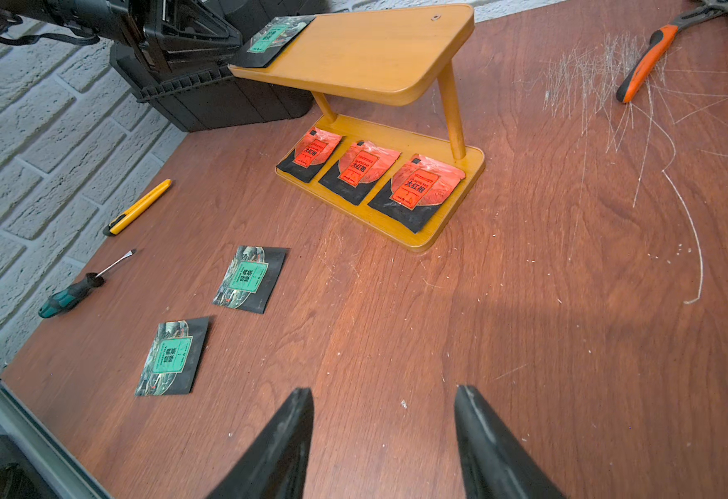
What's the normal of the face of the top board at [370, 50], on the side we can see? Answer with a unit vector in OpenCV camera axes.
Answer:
(-0.40, -0.48, -0.78)
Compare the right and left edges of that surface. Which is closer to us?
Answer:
Right.
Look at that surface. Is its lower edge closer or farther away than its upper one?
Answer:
Closer.
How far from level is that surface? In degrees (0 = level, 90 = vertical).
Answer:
1°.
